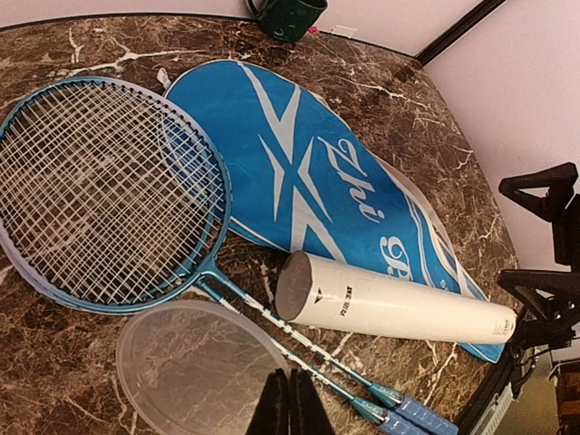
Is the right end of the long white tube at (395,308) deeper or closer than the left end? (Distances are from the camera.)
Deeper

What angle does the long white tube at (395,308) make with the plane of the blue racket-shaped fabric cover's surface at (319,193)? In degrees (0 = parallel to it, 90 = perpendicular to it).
2°

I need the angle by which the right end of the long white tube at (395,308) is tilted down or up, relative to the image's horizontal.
Down by 10°

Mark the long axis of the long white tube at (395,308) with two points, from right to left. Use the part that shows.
(514,327) and (277,283)

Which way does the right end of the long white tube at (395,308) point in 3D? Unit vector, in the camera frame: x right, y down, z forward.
x=0.88, y=0.30, z=0.38

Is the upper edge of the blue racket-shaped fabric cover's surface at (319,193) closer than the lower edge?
Nope

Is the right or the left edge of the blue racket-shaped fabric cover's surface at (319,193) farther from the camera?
The right edge

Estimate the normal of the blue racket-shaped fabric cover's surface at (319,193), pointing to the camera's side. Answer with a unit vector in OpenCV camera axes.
x=0.44, y=-0.38, z=-0.82

